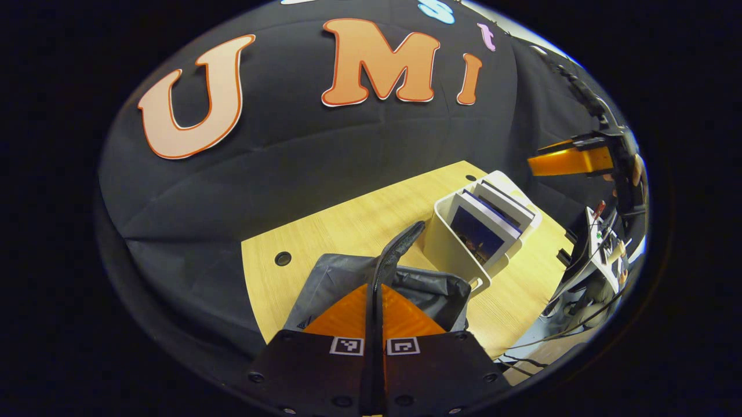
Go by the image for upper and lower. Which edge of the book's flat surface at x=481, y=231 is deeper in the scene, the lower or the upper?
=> Lower
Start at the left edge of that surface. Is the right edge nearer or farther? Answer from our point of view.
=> Nearer
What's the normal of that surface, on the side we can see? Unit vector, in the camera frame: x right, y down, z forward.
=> (-0.89, 0.32, -0.32)
